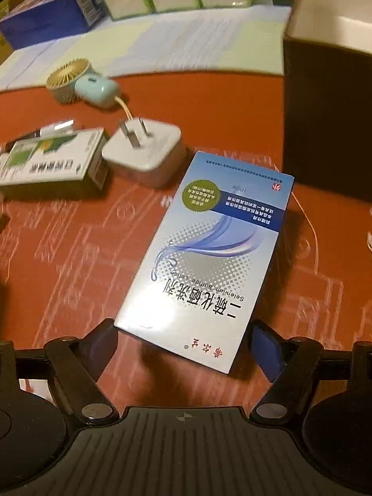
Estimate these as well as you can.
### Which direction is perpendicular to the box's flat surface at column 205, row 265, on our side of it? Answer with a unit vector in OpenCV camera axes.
x=-0.17, y=-0.39, z=-0.91

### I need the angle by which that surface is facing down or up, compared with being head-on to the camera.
19 deg up.

